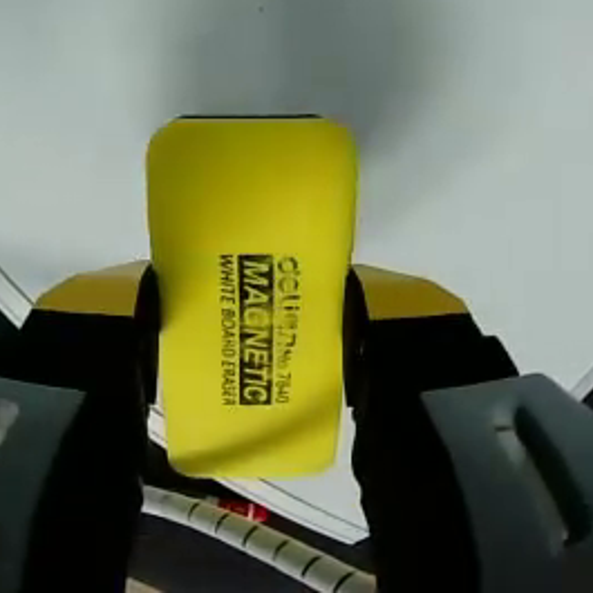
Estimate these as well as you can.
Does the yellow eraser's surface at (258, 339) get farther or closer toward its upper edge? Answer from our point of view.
Closer.
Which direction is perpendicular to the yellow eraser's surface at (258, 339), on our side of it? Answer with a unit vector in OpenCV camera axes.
x=0.08, y=0.44, z=-0.89
